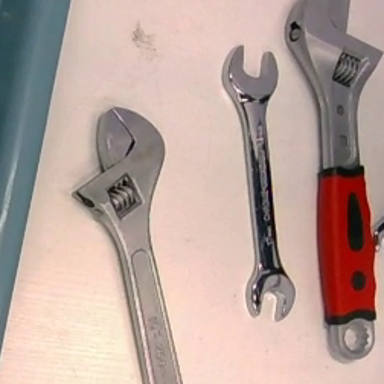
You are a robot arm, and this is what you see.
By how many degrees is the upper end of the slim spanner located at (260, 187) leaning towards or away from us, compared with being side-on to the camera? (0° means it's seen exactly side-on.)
away by 7°

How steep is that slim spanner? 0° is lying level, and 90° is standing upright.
1°

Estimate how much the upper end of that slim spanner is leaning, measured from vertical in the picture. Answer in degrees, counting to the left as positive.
4

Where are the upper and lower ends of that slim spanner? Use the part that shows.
(249, 43) and (270, 320)

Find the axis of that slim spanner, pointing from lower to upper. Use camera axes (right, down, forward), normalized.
(-0.13, -0.98, 0.13)

